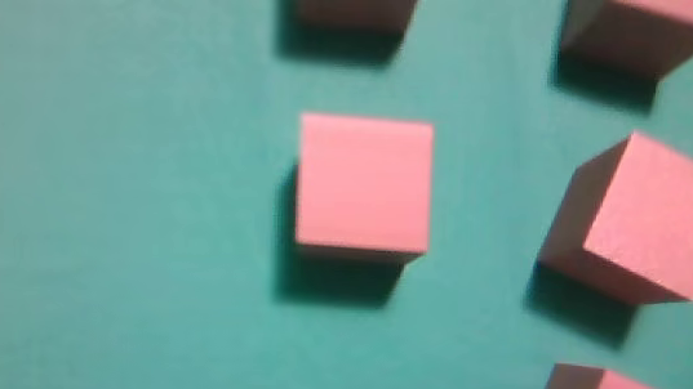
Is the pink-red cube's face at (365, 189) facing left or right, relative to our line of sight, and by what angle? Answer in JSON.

{"direction": "right", "degrees": 6}

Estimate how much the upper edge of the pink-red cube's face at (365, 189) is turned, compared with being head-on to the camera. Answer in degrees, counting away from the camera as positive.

8

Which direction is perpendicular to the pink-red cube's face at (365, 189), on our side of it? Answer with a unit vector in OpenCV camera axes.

[0.07, -0.13, -0.99]

